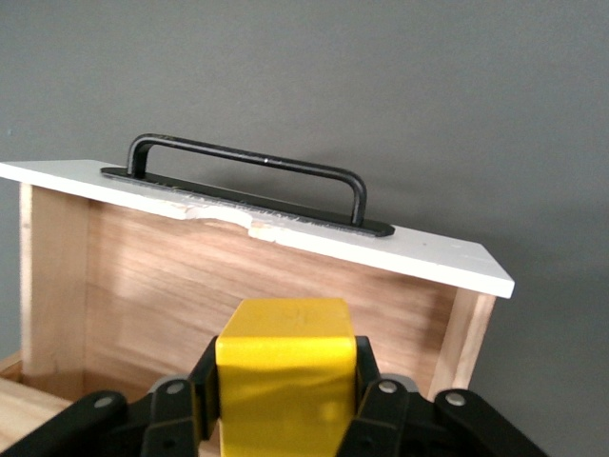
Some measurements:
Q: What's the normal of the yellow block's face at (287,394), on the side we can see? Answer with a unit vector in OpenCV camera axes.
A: [0.01, 0.15, -0.99]
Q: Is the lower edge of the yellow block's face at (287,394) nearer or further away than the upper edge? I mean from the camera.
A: Further away.
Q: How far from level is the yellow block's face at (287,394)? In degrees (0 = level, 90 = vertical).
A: 14°.
